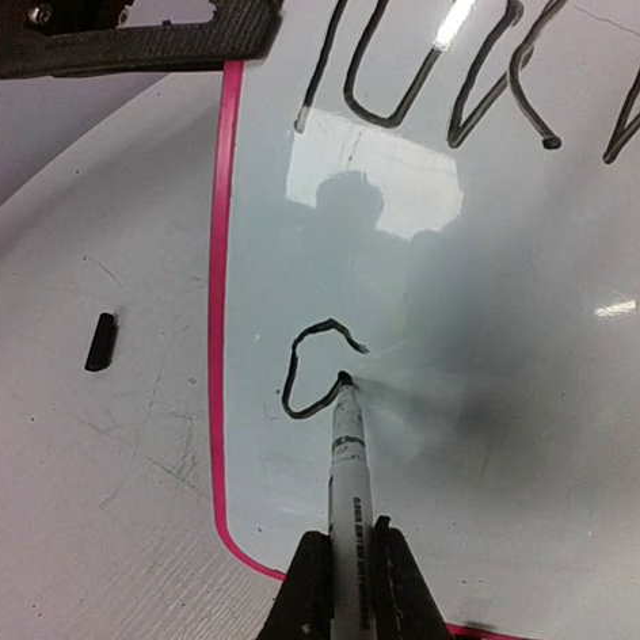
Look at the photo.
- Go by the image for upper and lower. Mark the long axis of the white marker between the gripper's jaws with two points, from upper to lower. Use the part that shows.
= column 346, row 374 and column 352, row 639
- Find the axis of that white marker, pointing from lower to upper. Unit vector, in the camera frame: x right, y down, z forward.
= x=0.04, y=-0.45, z=0.89
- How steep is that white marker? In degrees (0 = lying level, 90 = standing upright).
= 32 degrees
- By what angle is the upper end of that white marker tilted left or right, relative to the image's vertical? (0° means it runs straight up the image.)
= 1 degree left
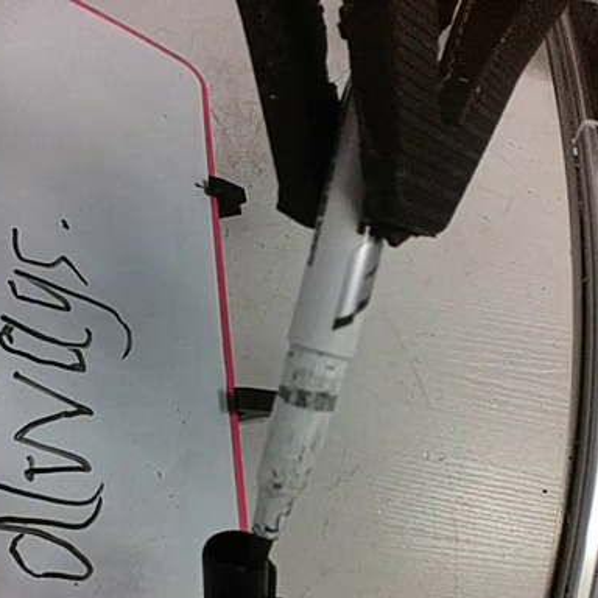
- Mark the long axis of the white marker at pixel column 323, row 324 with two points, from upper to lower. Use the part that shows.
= column 366, row 107 and column 272, row 540
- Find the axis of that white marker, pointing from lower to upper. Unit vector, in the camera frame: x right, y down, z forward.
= x=0.21, y=-0.98, z=-0.02
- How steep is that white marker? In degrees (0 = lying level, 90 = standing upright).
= 26 degrees
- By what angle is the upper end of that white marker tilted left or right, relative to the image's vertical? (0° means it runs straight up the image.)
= 12 degrees right
